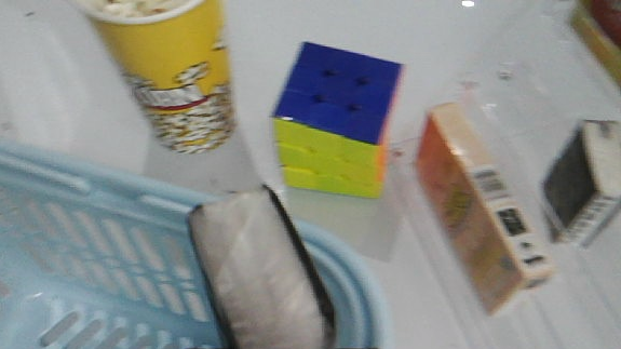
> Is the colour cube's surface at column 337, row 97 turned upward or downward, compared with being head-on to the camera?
upward
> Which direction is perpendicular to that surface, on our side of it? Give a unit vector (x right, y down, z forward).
[0.04, -0.55, -0.83]
